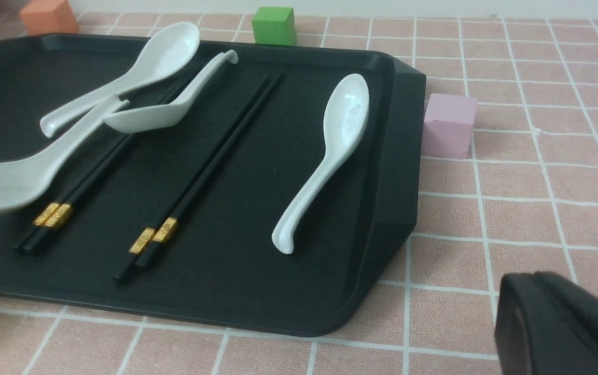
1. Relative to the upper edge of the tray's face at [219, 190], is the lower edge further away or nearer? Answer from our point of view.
Nearer
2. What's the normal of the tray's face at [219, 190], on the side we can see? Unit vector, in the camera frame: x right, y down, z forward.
x=-0.07, y=-0.73, z=-0.68
